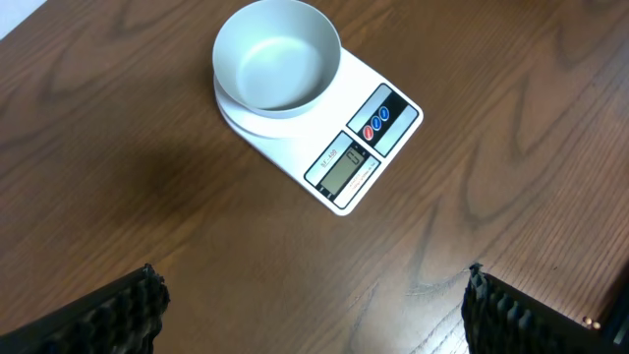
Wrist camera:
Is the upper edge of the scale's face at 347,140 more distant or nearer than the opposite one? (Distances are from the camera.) More distant.
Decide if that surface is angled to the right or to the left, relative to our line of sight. Right.
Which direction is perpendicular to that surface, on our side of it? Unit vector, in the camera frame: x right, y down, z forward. [0.08, -0.16, -0.98]
